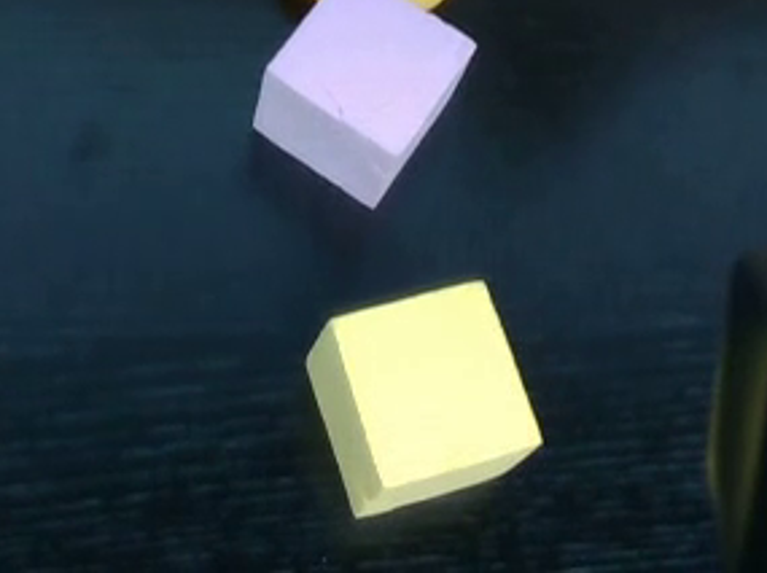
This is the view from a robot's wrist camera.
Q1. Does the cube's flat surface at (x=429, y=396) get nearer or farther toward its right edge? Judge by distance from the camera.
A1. farther

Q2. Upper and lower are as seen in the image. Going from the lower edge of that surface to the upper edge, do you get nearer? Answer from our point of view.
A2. nope

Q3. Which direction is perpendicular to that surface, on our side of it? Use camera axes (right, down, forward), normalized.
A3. x=0.22, y=-0.28, z=-0.93

